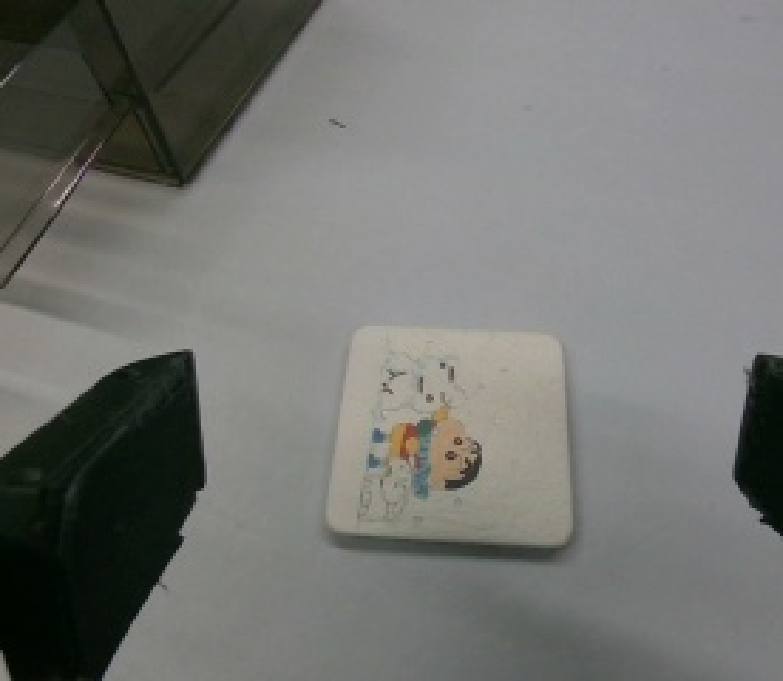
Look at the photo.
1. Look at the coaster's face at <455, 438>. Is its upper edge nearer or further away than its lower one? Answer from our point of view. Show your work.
Normal (right, down, forward): (-0.07, -0.52, -0.85)
Result: further away
